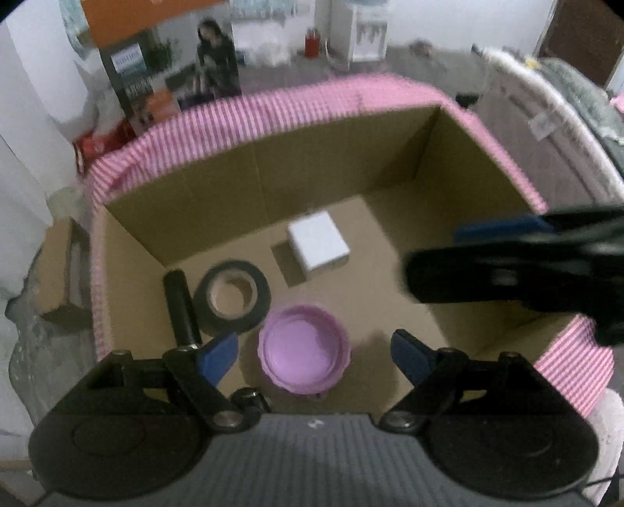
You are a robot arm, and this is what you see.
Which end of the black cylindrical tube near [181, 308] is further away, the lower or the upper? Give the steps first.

Ends: lower [191, 346]; upper [172, 270]
Axis, upper to lower (right, down, forward): [0.41, 0.80, -0.44]
Result: upper

